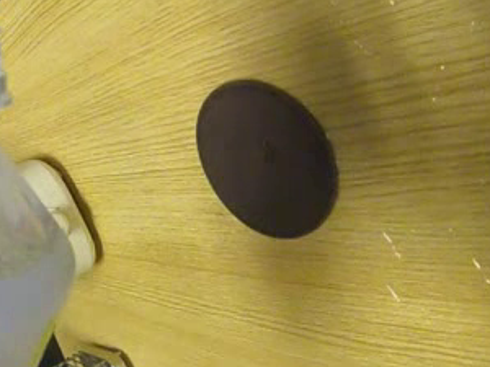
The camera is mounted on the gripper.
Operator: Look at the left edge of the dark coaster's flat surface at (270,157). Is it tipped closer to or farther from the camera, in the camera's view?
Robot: Farther.
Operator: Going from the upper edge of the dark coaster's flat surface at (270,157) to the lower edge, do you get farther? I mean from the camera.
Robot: Yes.
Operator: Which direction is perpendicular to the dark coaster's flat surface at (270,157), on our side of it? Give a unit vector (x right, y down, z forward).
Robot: (-0.60, 0.38, -0.71)
